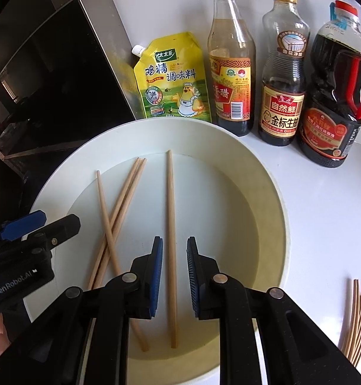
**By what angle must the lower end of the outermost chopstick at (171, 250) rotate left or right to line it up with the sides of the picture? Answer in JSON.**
{"turn": "left", "degrees": 1}

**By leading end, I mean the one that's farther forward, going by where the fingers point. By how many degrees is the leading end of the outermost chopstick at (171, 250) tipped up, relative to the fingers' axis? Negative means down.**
45

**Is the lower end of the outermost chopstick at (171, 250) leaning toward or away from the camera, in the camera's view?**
Toward.

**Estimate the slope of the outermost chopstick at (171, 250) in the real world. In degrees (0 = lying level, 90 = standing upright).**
1 deg.

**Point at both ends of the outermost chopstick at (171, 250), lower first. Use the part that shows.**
(174, 348) and (170, 150)

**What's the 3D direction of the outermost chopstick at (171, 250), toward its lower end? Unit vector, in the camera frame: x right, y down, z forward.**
[0.04, 0.84, -0.54]

